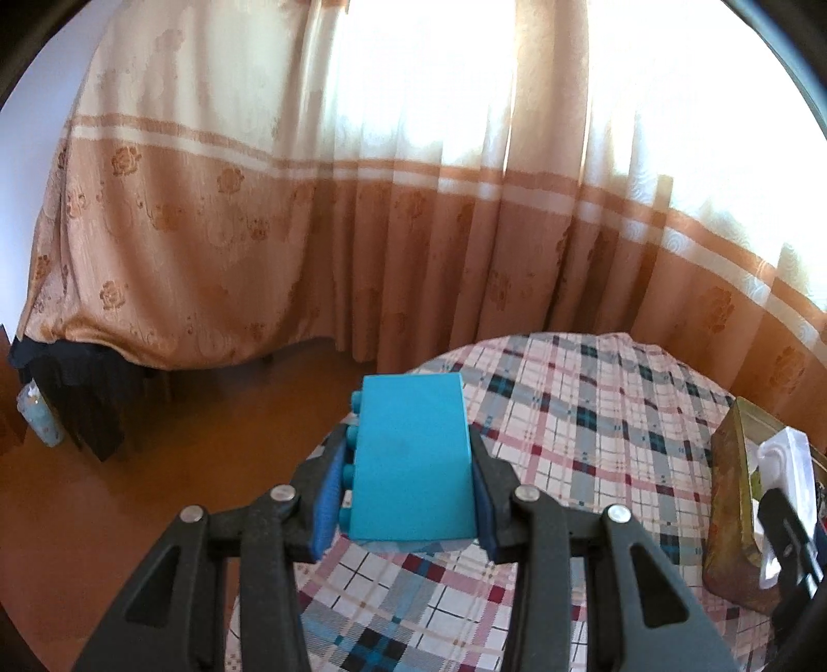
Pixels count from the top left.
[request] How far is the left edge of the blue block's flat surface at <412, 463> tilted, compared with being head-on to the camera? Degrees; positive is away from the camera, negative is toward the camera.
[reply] 3
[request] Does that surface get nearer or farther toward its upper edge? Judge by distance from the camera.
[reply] Farther
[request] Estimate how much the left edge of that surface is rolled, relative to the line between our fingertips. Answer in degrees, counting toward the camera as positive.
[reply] -5
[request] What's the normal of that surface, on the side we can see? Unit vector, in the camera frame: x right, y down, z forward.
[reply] [-0.05, -0.70, -0.71]
